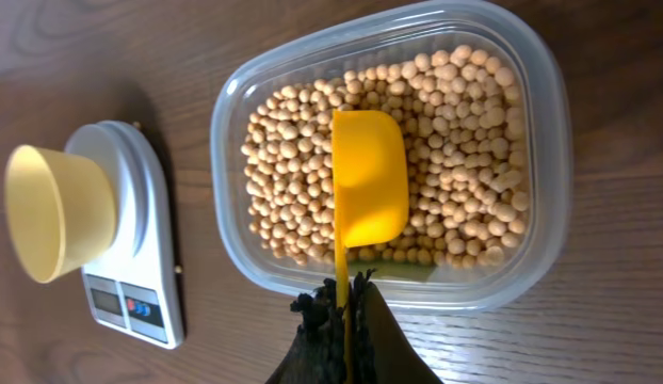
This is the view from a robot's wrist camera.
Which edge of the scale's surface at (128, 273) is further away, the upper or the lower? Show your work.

Normal (right, down, forward): (-0.51, 0.21, -0.83)
Result: Lower

